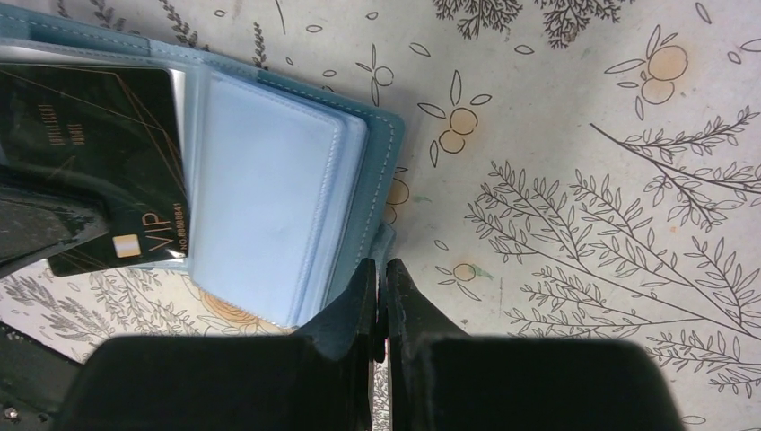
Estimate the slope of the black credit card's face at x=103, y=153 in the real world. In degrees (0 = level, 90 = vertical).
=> 32°
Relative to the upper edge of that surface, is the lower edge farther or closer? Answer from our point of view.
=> farther
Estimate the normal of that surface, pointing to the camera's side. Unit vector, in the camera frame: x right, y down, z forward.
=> x=0.28, y=0.43, z=-0.86
